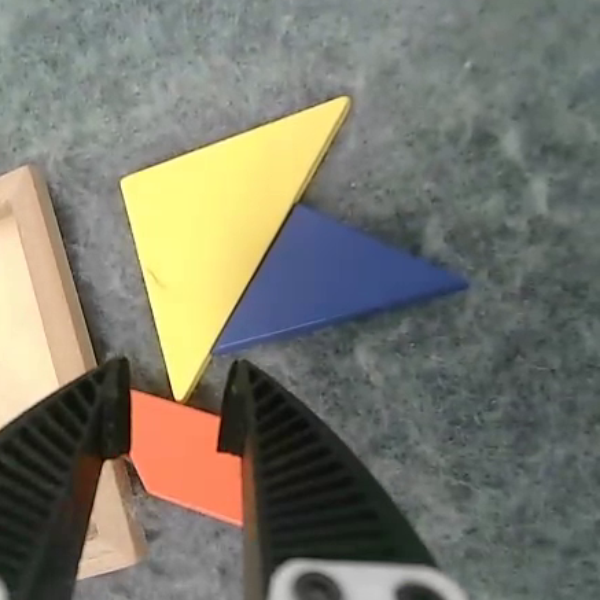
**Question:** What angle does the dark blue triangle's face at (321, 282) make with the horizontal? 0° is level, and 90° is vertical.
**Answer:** 2 degrees

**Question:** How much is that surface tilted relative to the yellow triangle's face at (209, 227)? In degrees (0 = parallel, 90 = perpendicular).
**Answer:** 3 degrees

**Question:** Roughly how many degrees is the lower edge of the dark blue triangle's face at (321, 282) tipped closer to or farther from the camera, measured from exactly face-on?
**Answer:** Closer by 8 degrees

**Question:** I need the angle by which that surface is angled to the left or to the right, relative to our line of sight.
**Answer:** Left by 6 degrees

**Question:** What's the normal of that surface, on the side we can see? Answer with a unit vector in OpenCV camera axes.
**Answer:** [-0.14, -0.11, -0.98]

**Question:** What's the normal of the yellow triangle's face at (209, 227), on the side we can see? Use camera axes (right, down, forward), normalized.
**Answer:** [-0.10, -0.07, -0.99]

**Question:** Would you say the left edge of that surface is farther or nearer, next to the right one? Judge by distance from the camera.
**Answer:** Farther

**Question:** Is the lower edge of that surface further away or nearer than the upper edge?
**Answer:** Nearer

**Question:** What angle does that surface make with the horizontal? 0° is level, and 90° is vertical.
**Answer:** 1 degree

